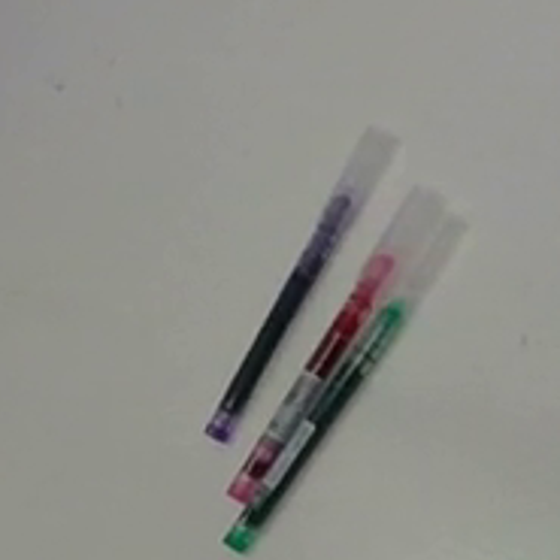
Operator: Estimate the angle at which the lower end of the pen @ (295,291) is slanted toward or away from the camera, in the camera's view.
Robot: toward by 13°
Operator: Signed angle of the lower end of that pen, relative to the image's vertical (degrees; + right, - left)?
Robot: -29
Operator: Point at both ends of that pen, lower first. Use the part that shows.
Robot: (213,438) and (384,132)
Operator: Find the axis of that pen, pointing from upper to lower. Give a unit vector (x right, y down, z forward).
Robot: (-0.47, 0.85, -0.23)
